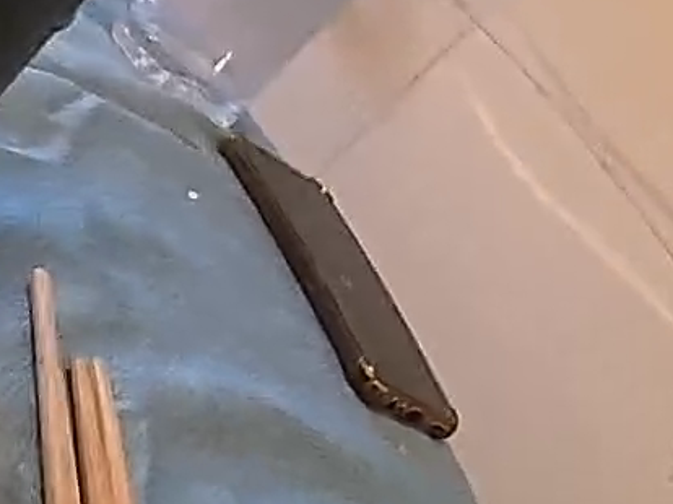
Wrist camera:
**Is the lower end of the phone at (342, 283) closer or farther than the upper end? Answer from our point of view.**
closer

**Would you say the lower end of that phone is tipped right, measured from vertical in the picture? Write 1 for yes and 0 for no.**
1

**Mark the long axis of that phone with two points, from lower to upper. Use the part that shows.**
(433, 446) and (238, 129)

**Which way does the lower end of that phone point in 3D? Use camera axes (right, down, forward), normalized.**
x=0.45, y=0.71, z=-0.53

